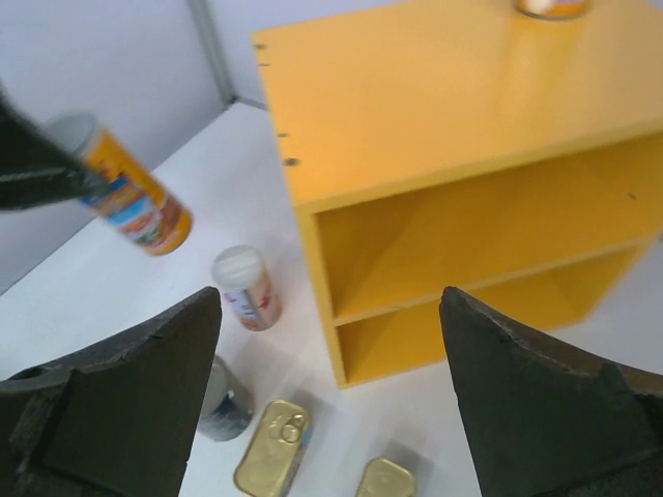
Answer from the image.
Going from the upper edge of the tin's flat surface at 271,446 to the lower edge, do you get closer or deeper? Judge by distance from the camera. Closer.
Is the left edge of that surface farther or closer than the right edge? Farther.
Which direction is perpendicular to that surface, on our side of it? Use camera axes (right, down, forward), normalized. x=-0.08, y=-0.62, z=-0.78
